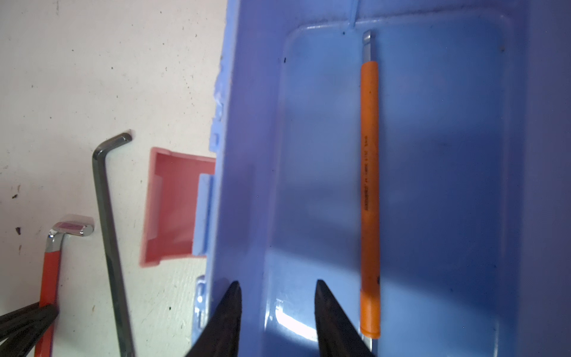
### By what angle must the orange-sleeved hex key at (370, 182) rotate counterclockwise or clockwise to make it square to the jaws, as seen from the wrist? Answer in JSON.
{"turn": "counterclockwise", "degrees": 2}

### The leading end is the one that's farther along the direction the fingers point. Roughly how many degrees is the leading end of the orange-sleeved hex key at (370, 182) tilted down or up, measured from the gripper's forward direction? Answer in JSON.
{"direction": "up", "degrees": 60}

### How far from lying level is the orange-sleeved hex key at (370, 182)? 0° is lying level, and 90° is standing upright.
0°.

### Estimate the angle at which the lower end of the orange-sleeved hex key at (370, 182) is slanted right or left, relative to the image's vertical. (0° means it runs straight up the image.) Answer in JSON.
{"direction": "none", "degrees": 0}

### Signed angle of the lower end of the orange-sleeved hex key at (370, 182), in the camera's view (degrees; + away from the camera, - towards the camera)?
-4

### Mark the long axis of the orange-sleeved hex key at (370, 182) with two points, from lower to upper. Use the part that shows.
(370, 338) and (369, 30)

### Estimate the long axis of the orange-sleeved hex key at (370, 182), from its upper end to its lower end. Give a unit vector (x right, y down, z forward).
x=-0.02, y=1.00, z=-0.06

